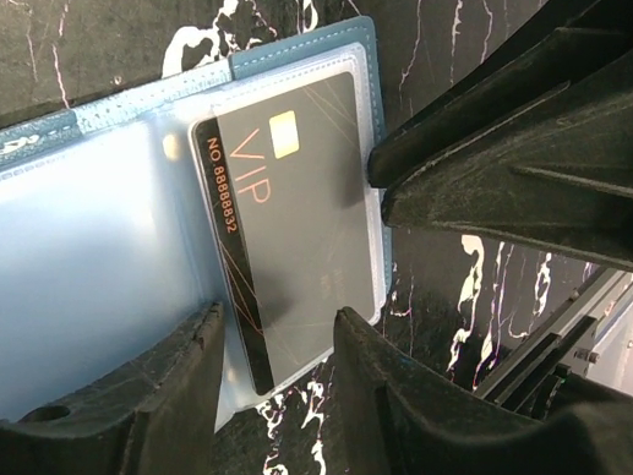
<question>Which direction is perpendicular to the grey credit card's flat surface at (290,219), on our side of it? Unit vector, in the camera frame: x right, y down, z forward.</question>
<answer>[0.70, 0.25, -0.67]</answer>
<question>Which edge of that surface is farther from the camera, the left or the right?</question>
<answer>The right edge.</answer>
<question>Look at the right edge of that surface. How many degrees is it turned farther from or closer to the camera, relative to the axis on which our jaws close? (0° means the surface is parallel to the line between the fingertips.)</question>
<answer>Farther from the camera by 41 degrees.</answer>
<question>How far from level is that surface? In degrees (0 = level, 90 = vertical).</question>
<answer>2 degrees.</answer>
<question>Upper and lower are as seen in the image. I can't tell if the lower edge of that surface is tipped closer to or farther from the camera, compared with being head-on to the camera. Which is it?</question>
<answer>Farther from the camera.</answer>
